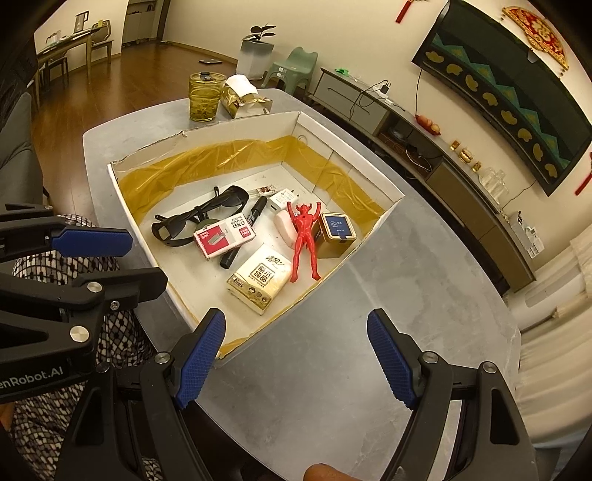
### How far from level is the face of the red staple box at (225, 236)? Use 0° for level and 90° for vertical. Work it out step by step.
Normal (right, down, forward): x=0.46, y=-0.36, z=-0.81
Up: x=0.31, y=-0.55, z=-0.77
Result: 14°

